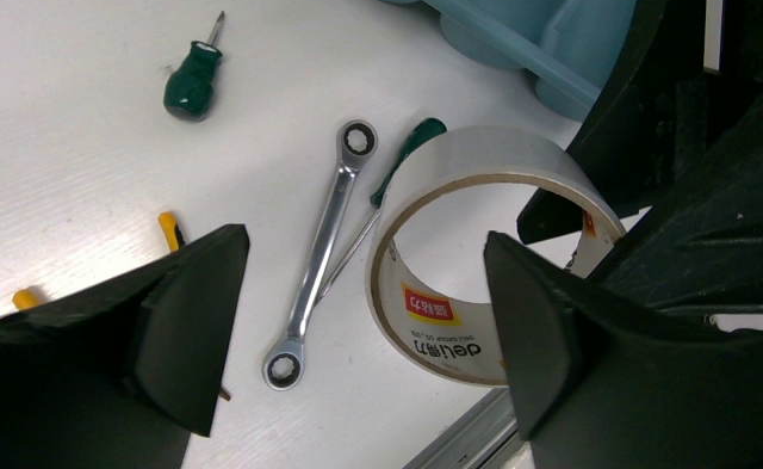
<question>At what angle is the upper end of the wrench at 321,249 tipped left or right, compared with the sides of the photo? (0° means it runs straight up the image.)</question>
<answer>18° right</answer>
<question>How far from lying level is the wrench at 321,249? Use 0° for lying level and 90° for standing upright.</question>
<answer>0°</answer>
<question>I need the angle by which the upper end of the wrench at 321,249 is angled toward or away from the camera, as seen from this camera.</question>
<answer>3° away from the camera</answer>
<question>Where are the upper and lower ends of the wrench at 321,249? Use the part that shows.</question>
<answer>362,121 and 277,390</answer>
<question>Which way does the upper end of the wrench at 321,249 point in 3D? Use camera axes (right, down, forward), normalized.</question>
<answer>(0.28, -0.95, 0.11)</answer>
